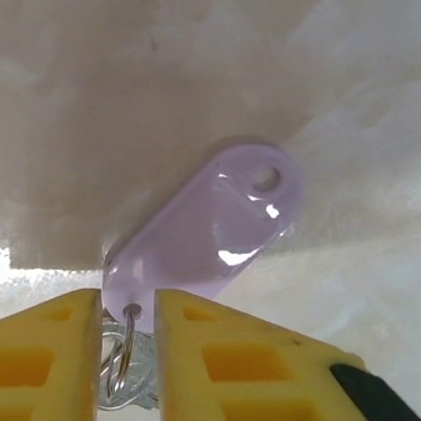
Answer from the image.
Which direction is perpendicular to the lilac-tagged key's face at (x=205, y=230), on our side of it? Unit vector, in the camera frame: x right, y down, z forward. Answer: x=0.20, y=0.46, z=-0.87
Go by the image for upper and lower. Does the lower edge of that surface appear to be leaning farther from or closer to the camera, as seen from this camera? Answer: Farther.
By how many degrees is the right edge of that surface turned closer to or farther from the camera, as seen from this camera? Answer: Farther by 12 degrees.
